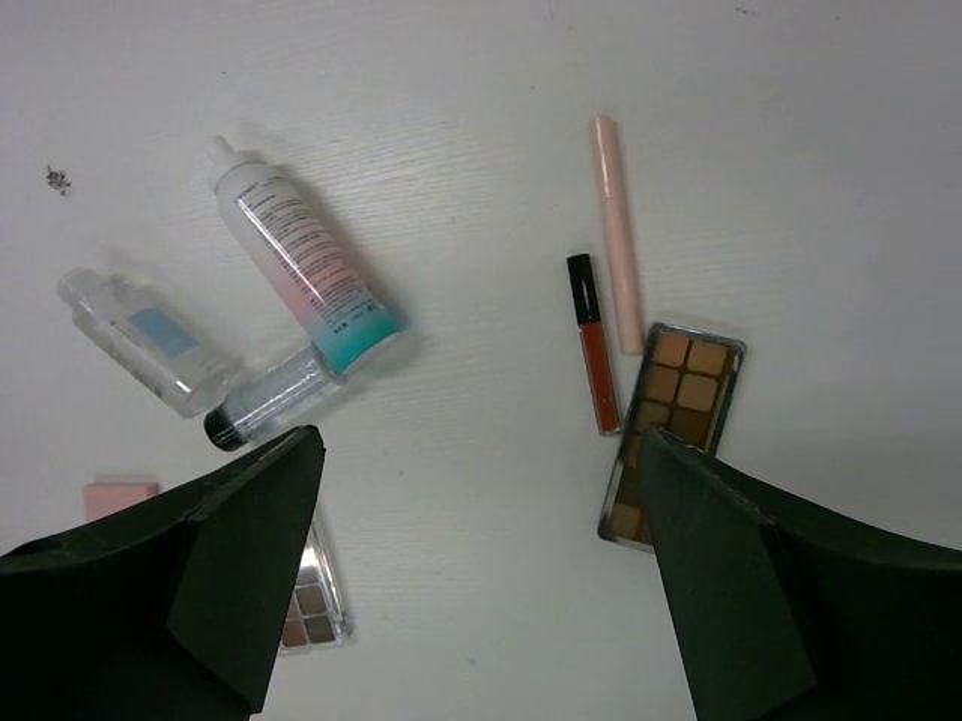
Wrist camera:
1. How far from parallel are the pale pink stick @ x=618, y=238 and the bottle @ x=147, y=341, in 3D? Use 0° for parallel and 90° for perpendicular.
43°
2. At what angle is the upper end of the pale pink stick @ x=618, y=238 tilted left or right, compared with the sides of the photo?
8° left
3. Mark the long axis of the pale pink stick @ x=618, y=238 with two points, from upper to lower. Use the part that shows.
x=602, y=115 and x=633, y=354
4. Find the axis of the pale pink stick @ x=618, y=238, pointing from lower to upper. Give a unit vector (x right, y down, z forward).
x=-0.15, y=-0.99, z=-0.09
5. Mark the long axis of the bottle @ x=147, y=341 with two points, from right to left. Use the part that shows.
x=216, y=404 and x=70, y=272
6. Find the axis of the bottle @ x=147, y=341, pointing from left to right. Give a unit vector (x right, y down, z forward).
x=0.76, y=0.64, z=-0.08
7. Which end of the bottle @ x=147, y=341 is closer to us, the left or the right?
Right
